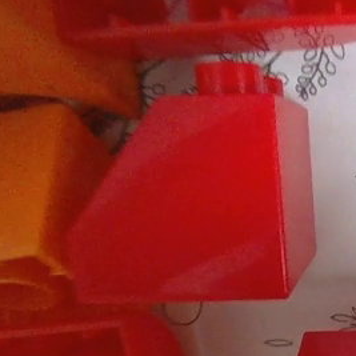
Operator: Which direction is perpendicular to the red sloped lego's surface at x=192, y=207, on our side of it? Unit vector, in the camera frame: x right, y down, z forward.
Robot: (-0.38, 0.07, -0.92)
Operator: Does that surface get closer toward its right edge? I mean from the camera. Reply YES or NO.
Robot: YES
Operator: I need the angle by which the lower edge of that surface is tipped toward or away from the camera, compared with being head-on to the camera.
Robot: Away from the camera by 7 degrees.
